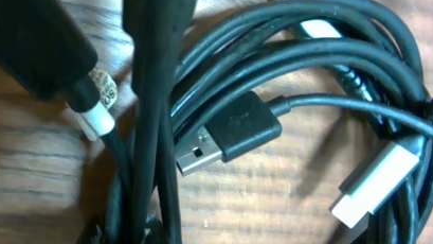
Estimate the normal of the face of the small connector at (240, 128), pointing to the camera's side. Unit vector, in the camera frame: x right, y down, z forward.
[0.33, -0.07, -0.94]

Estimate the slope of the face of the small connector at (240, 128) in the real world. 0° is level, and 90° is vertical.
18°.

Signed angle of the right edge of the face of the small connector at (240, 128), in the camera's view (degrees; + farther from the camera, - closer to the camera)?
23

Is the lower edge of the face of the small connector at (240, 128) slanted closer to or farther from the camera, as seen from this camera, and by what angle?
3° closer to the camera.

